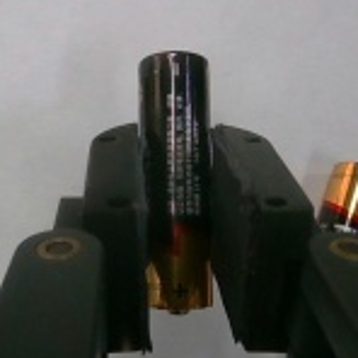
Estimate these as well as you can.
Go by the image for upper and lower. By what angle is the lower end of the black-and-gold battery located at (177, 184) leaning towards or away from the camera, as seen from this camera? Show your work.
Ends: lower (185, 313); upper (168, 51)
Axis, upper to lower (right, down, forward): (0.07, 0.99, -0.14)
Result: Towards by 8°
